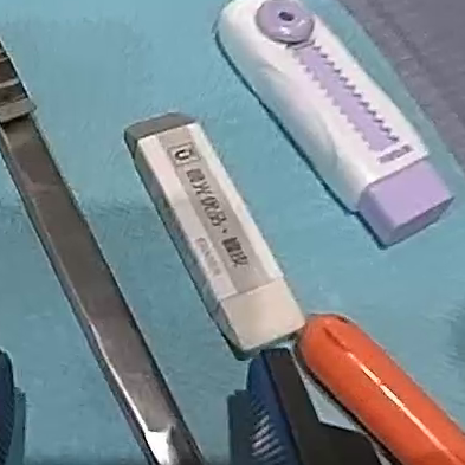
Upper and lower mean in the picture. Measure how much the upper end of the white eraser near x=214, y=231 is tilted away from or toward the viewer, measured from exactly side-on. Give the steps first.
Ends: upper x=154, y=114; lower x=273, y=349
Axis, lower to upper (right, down, forward): [-0.43, -0.82, 0.38]
Result: 24 degrees away
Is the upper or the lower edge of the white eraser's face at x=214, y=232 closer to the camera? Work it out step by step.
Normal (right, down, forward): [0.14, -0.47, -0.87]
Result: lower
